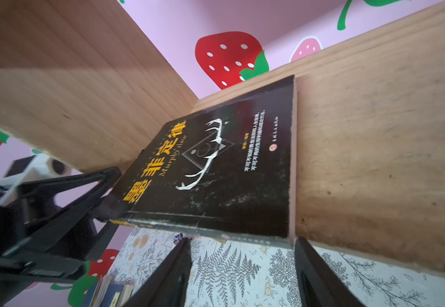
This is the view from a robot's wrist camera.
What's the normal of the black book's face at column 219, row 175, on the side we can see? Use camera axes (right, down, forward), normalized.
(-0.50, -0.65, -0.57)
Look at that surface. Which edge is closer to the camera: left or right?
right
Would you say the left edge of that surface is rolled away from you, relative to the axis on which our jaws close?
yes
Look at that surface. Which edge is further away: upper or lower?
upper
